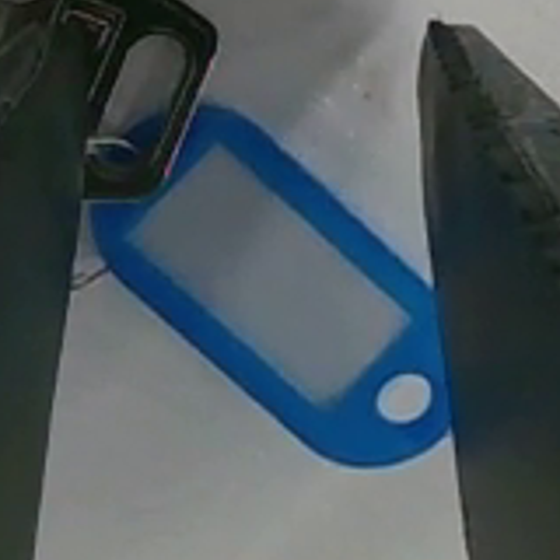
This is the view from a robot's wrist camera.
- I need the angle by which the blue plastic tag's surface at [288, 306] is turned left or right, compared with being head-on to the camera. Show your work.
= Normal (right, down, forward): x=0.20, y=0.54, z=-0.82
Result: 14 degrees right
